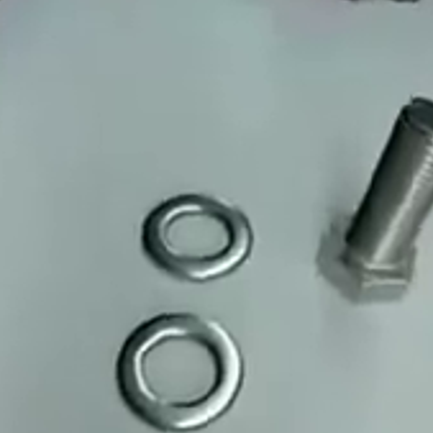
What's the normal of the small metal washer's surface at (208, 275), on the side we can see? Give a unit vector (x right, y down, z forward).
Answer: (0.09, -0.67, -0.74)
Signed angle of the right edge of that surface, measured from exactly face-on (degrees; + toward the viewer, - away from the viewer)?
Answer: -6
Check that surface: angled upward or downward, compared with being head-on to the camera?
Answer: upward
